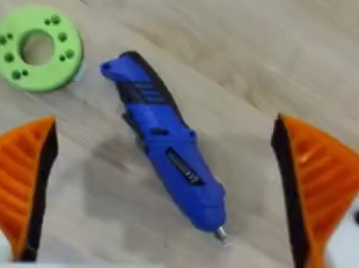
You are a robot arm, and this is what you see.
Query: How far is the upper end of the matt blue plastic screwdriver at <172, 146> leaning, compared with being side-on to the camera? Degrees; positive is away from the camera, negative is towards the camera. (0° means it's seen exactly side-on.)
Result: -2
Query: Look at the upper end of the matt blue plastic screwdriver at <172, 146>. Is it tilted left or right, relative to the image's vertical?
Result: Left
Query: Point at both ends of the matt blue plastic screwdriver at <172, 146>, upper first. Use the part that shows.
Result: <123, 53> and <223, 244>
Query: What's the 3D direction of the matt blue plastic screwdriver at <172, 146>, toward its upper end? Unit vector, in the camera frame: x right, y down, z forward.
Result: (-0.46, -0.89, -0.02)
